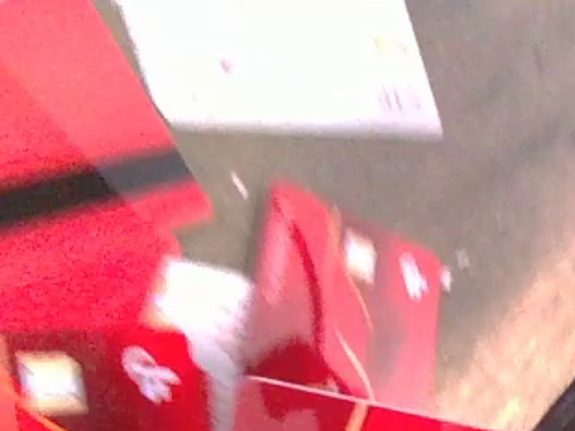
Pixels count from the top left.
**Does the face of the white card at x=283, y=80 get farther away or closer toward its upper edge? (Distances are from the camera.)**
farther away

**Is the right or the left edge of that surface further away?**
the right edge

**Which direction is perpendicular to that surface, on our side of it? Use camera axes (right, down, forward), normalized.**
x=0.43, y=-0.39, z=-0.82

